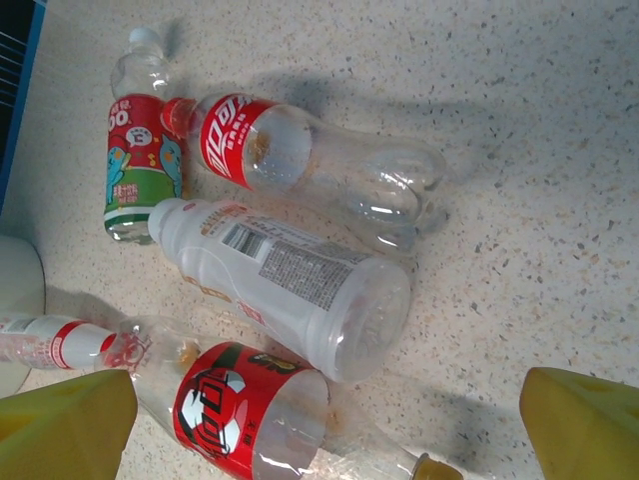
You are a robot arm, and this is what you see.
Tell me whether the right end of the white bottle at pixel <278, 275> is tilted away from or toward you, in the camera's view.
toward
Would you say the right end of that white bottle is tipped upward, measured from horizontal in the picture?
nope
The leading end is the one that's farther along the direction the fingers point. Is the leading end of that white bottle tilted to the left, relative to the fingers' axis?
yep
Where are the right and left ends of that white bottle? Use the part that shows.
<397, 340> and <154, 208>
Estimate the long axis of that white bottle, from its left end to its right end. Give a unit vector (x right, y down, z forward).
(0.76, 0.33, -0.55)
